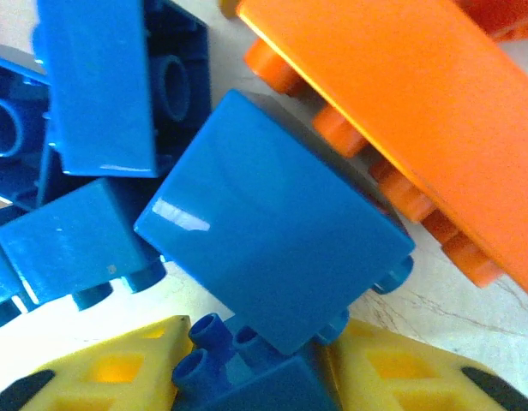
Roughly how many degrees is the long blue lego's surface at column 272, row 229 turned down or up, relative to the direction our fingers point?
10 degrees up
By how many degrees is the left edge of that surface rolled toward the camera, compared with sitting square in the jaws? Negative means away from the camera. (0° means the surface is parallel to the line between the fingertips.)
-12
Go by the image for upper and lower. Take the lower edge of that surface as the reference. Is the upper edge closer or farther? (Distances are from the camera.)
closer
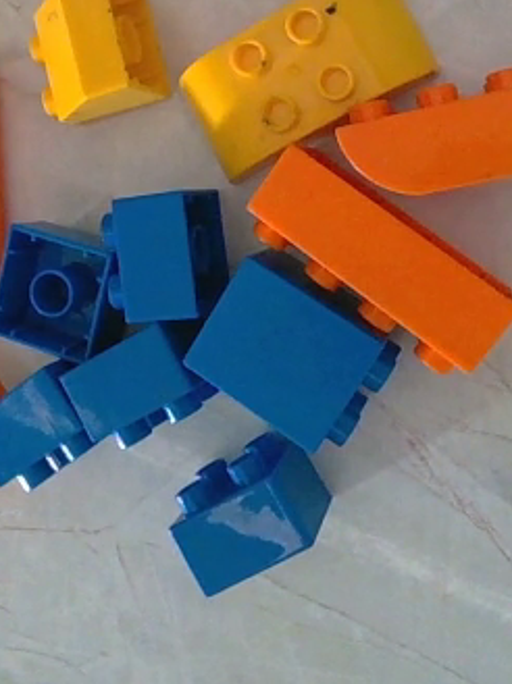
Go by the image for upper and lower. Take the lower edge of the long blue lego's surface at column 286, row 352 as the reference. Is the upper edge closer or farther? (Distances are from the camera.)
closer
